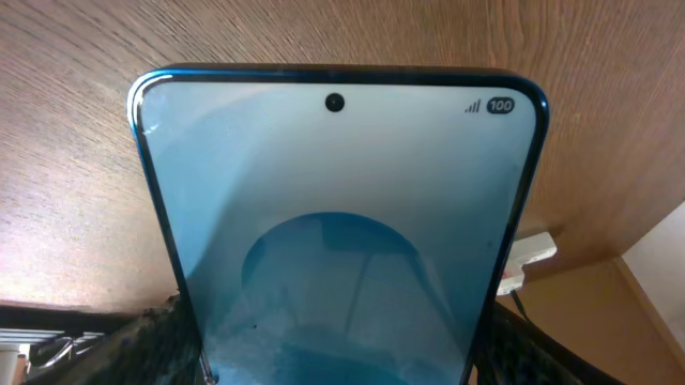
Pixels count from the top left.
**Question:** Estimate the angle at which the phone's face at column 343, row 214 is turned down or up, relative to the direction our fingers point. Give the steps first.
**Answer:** Normal (right, down, forward): (-0.03, 0.46, -0.89)
Fingers: (0.01, -0.44, 0.90)
Result: 1 deg down

